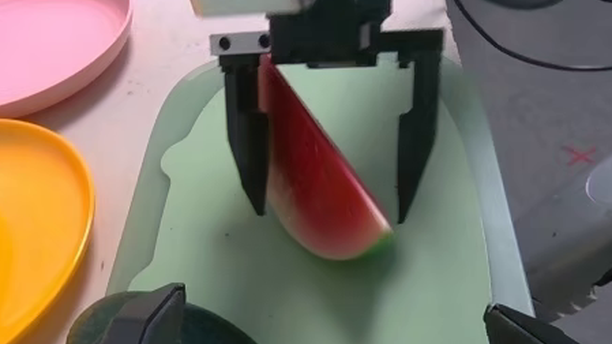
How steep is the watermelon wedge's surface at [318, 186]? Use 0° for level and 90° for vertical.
58°

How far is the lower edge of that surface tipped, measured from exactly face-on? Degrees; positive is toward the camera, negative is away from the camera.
-5

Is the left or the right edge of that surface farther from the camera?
the left edge

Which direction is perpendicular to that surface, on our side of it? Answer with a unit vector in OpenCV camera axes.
[-0.71, 0.05, -0.70]

